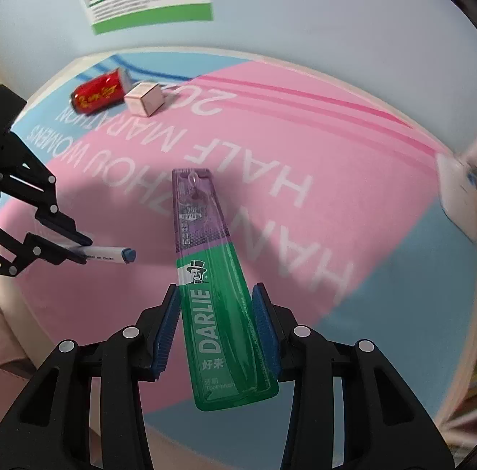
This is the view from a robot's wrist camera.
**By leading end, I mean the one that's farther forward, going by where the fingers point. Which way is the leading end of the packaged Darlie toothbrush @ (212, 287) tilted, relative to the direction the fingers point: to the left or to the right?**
left

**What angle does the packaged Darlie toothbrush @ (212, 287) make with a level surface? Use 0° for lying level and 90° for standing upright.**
25 deg

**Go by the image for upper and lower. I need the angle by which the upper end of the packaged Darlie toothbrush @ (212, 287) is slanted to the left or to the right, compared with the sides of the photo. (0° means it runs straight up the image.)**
11 deg left

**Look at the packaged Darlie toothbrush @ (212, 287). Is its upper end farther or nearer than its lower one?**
farther

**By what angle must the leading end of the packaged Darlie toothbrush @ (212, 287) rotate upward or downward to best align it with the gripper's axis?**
turn it 28 deg down

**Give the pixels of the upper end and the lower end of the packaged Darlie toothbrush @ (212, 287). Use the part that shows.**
(190, 167) and (237, 406)

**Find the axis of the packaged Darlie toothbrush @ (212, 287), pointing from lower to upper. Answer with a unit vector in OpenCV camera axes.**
[-0.24, -0.67, 0.70]

